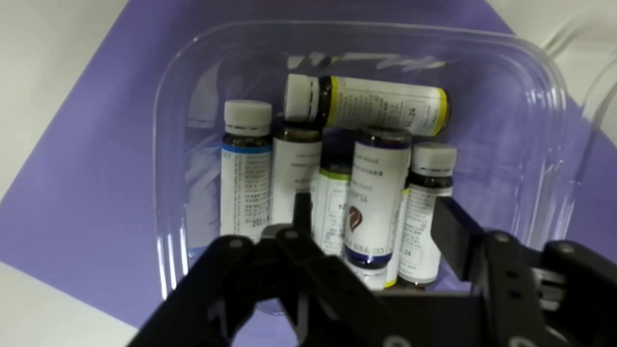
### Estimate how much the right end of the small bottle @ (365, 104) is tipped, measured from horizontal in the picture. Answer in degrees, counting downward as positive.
5

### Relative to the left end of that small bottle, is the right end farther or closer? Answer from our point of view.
farther

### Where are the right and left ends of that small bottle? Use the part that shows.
(450, 111) and (284, 97)

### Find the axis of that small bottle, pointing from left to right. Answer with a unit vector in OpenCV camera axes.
[0.99, 0.06, 0.09]

